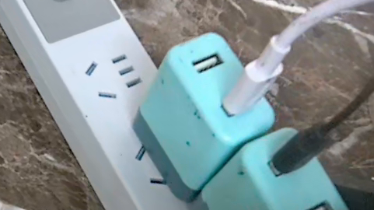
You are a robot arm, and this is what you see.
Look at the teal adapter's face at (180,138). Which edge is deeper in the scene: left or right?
left
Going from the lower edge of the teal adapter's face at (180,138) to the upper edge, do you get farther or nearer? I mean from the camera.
nearer
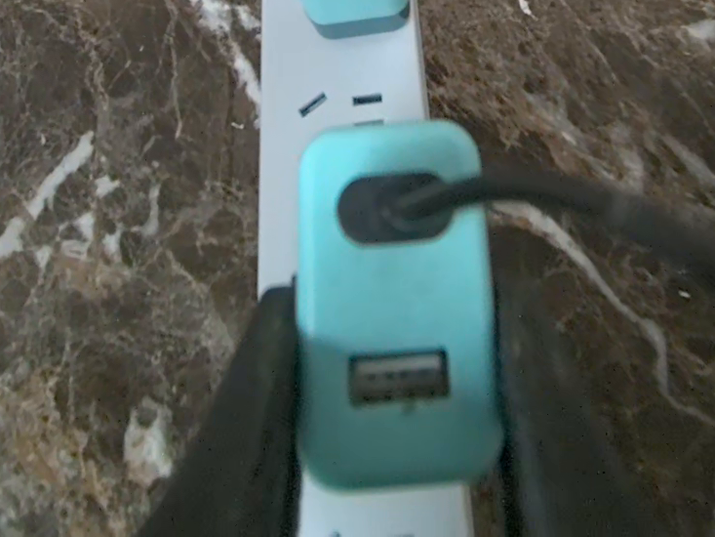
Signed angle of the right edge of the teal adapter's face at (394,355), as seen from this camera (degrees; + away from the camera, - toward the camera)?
-1
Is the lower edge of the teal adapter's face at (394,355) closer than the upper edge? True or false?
false
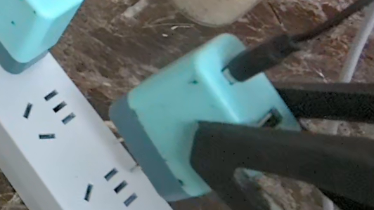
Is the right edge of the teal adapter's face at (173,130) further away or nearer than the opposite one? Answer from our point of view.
nearer
